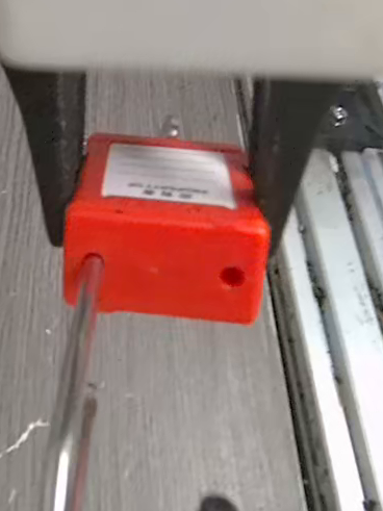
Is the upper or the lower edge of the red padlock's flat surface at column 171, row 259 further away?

The lower edge.

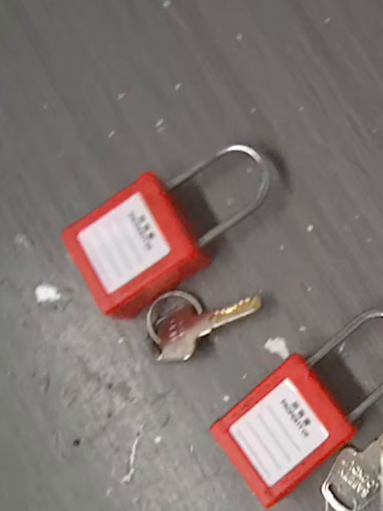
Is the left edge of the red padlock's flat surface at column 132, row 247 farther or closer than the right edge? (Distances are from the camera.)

Farther.

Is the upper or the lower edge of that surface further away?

The upper edge.

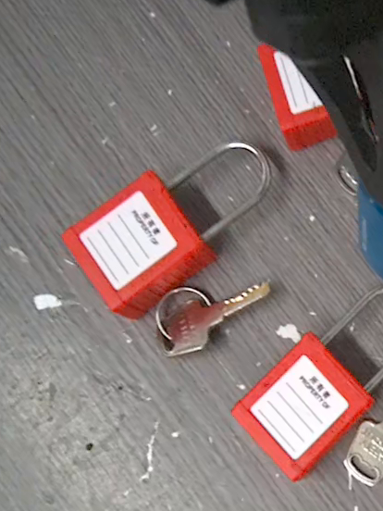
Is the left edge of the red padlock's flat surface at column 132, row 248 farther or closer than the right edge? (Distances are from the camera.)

Farther.

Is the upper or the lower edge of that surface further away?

The upper edge.

